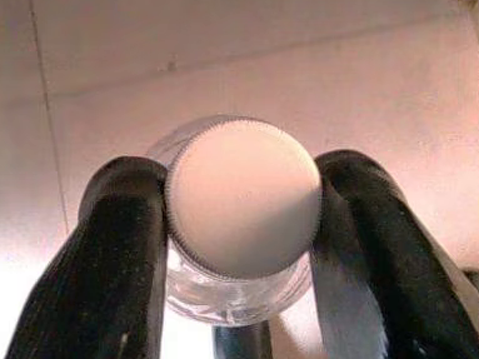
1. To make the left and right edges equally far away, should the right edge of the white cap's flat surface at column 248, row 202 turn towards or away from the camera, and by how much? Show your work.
Normal (right, down, forward): (0.09, -0.10, -0.99)
Result: Turn it towards the camera by 6°
